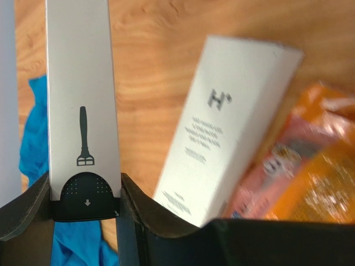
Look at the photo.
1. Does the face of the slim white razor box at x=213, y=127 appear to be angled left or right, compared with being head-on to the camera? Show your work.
Normal (right, down, forward): [-0.63, 0.02, -0.78]
Result: left
